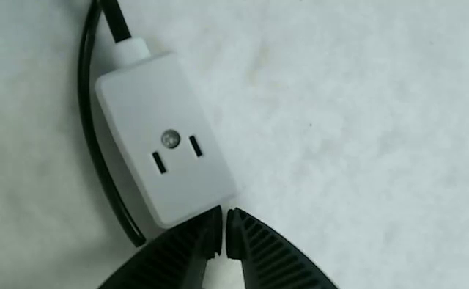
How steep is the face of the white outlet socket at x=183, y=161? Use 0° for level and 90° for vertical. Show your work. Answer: Normal (right, down, forward): x=0.22, y=-0.09, z=-0.97
Up: x=0.17, y=-0.08, z=-0.98
Result: 3°
